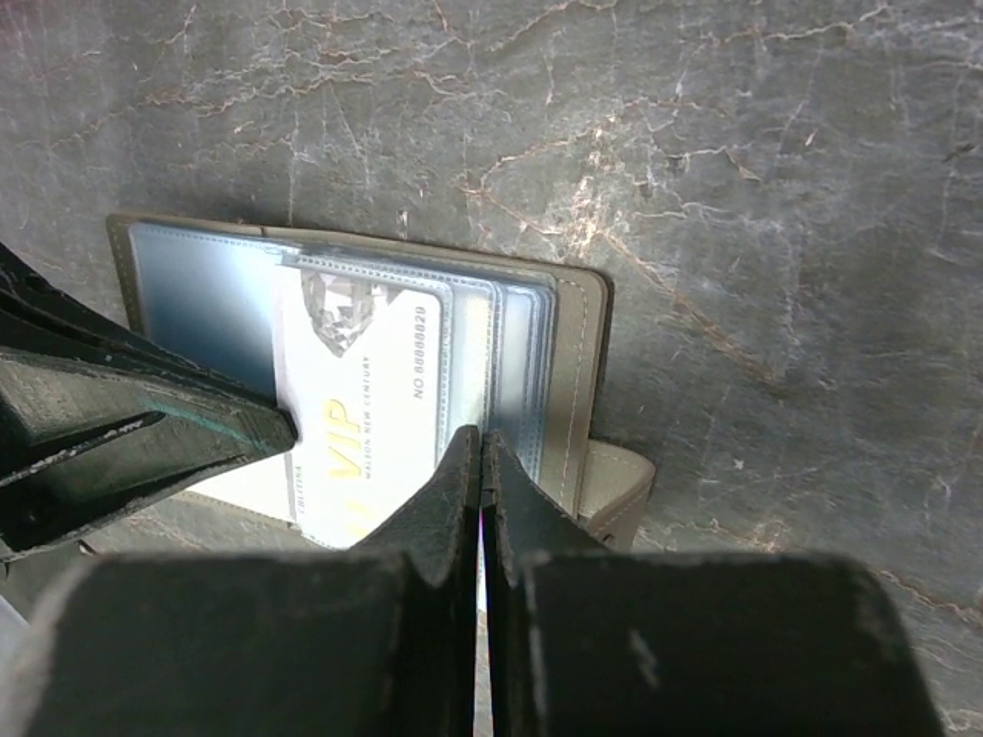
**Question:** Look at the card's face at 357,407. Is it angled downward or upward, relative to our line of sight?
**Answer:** down

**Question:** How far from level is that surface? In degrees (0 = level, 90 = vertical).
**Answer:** 3 deg

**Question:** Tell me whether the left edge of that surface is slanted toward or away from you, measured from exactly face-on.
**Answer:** away

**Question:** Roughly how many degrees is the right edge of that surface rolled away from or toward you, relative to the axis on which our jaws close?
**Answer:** toward by 27 deg

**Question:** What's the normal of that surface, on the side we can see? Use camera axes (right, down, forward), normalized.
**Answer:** x=-0.45, y=0.29, z=-0.85

